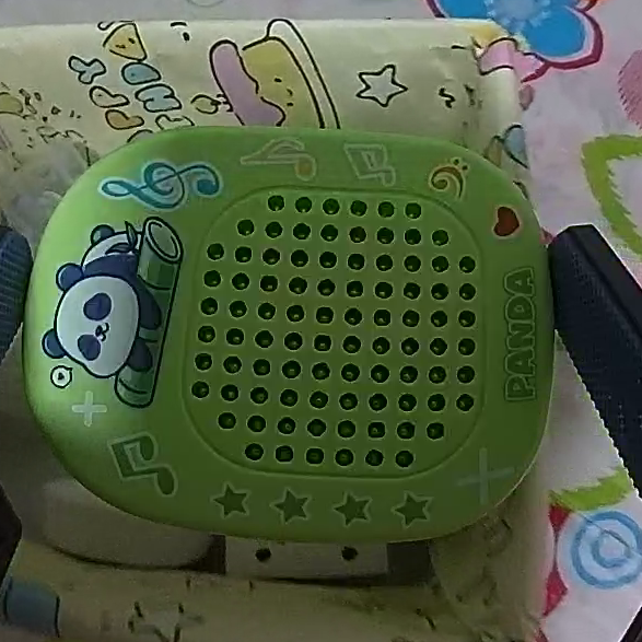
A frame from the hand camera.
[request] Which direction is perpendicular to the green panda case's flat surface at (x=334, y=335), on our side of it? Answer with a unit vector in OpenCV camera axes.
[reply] [0.04, -0.13, -0.99]
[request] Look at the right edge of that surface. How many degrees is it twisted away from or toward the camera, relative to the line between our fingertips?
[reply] toward by 1 degree
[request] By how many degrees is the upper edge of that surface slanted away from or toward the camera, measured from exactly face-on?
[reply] away by 6 degrees
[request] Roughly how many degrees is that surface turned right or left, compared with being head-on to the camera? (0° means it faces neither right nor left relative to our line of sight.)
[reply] right by 3 degrees
